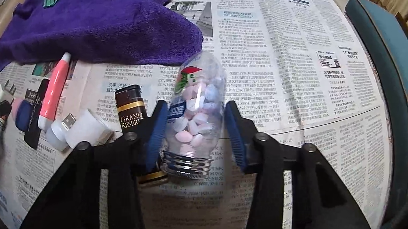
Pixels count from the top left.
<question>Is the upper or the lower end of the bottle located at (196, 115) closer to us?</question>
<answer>the lower end</answer>
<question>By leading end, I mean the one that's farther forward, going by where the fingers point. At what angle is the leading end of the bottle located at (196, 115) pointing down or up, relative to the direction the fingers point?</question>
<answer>up by 49°</answer>
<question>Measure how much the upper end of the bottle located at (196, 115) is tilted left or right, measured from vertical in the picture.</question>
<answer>right by 11°</answer>
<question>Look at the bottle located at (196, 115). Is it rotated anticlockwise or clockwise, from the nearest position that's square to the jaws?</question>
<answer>clockwise</answer>
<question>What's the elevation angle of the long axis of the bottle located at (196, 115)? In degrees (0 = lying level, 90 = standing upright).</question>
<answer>5°</answer>
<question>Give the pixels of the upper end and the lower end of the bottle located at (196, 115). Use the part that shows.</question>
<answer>(207, 52) and (183, 177)</answer>
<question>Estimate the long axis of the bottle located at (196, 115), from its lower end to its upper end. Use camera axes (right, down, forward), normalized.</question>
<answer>[0.17, -0.97, 0.15]</answer>
